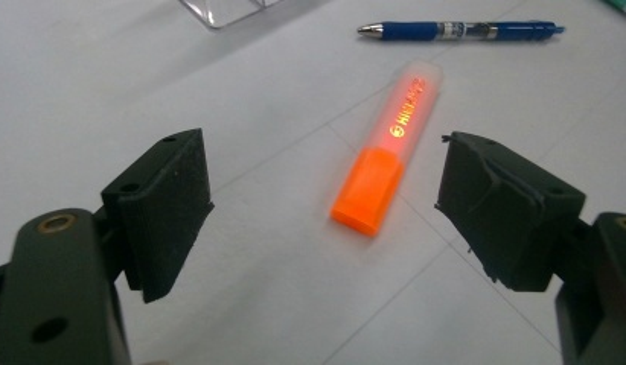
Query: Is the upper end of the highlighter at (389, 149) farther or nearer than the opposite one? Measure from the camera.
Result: farther
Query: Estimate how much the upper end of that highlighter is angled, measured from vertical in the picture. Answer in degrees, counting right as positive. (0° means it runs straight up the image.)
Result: 26
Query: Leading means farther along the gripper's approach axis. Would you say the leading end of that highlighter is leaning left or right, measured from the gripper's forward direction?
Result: right
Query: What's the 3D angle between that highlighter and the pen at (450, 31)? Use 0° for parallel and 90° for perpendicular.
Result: 59°
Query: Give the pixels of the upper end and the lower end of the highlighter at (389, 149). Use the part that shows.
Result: (431, 63) and (351, 227)
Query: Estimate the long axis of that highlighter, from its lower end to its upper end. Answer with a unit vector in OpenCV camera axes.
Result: (0.46, -0.77, 0.45)
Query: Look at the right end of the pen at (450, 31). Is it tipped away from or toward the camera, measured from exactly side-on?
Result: away from the camera
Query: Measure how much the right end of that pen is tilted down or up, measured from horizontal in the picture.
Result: 0°
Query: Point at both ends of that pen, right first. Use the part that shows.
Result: (563, 31) and (358, 31)
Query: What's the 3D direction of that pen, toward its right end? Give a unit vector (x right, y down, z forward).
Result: (1.00, -0.03, 0.08)
